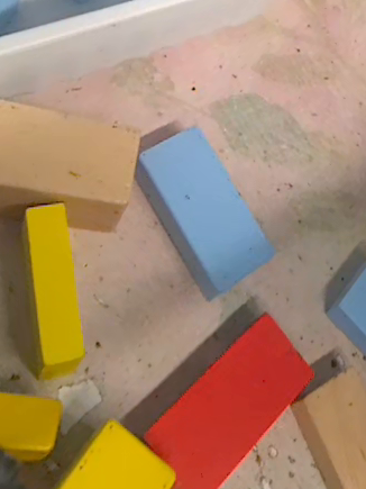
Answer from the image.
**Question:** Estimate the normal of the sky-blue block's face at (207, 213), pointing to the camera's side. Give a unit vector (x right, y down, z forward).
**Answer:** x=0.23, y=-0.30, z=-0.92

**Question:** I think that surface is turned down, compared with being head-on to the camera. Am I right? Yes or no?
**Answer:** no

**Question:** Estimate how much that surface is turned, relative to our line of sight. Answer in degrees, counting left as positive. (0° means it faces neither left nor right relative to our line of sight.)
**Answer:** -16

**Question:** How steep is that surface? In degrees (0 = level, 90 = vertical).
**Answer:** 1°

